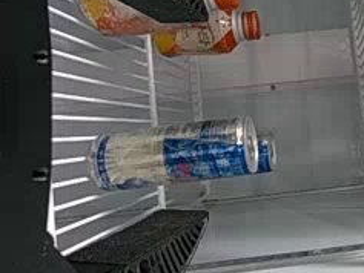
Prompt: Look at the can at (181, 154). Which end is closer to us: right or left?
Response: right

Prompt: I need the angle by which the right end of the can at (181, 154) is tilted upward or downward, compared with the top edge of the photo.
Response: up by 7°

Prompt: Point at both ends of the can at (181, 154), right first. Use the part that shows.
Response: (257, 145) and (90, 166)

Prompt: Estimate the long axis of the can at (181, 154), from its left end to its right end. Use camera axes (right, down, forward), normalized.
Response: [0.91, -0.11, -0.40]

